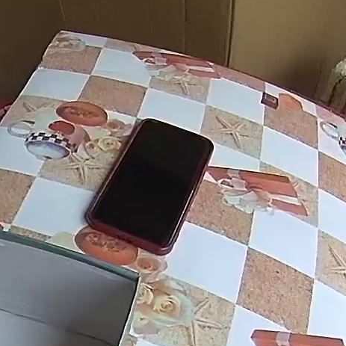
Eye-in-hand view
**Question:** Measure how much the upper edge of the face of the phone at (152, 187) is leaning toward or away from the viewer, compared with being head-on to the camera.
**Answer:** 43° away.

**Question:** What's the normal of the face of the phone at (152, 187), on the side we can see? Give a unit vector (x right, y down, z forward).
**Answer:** x=0.15, y=-0.70, z=-0.70

